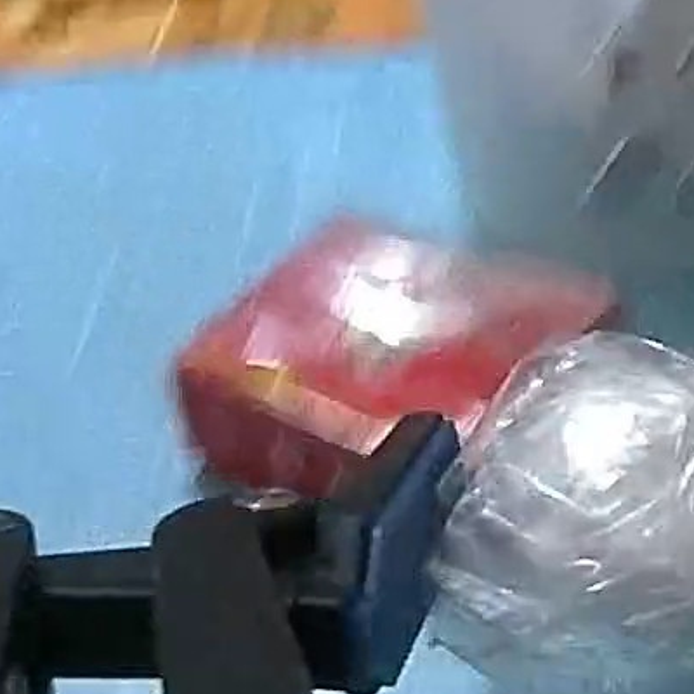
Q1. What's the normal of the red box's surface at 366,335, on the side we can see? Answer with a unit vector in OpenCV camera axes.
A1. [-0.22, -0.70, -0.67]

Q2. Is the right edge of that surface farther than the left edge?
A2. No.

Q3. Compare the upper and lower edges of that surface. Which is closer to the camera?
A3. Lower.

